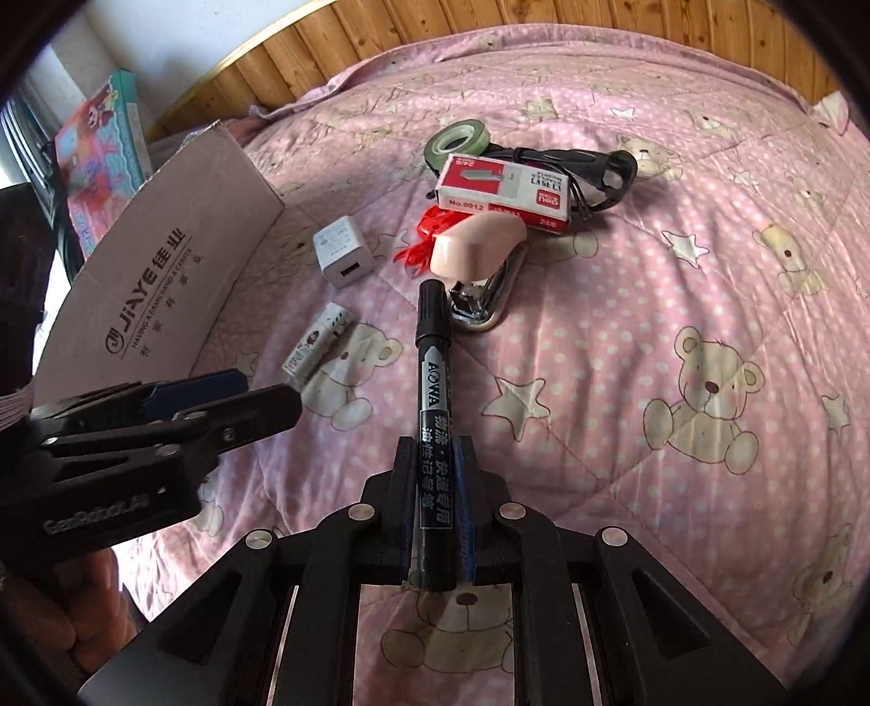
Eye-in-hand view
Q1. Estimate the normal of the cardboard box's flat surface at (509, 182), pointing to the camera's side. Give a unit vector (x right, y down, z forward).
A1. (-0.06, -0.30, -0.95)

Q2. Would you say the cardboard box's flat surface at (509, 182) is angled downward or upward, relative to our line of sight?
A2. Up

